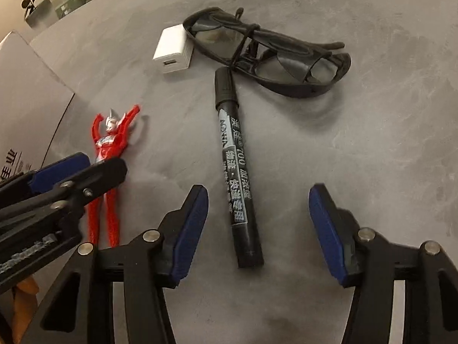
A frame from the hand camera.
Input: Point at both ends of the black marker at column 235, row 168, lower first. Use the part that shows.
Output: column 251, row 268 and column 223, row 66
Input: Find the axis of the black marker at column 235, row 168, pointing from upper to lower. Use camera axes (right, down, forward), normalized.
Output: x=0.11, y=0.94, z=-0.34
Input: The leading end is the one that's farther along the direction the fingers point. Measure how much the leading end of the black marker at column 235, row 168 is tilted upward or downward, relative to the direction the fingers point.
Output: 46 degrees upward
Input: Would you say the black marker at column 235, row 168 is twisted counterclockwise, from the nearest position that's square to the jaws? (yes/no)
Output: yes
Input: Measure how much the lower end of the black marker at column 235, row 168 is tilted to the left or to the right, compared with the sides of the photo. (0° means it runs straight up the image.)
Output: 8 degrees to the right
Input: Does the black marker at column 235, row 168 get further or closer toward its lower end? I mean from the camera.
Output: closer
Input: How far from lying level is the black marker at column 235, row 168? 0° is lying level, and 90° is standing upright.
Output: 2 degrees
